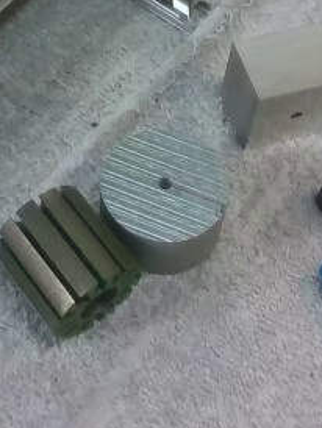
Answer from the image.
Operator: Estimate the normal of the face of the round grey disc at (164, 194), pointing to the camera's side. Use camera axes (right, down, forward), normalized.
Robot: x=0.11, y=-0.46, z=-0.88
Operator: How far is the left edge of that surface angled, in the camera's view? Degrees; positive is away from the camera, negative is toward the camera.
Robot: -7
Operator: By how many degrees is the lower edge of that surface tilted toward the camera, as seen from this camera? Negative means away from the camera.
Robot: 28
